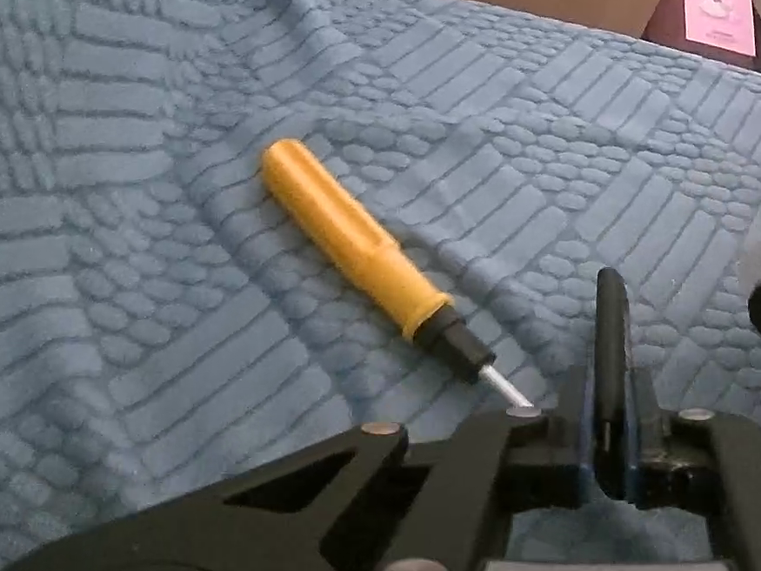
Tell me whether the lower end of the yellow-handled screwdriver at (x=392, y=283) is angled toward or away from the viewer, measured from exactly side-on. toward
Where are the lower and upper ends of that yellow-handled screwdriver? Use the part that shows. (x=527, y=410) and (x=266, y=149)
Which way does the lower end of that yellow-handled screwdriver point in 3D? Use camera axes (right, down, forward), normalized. (0.66, 0.65, -0.38)
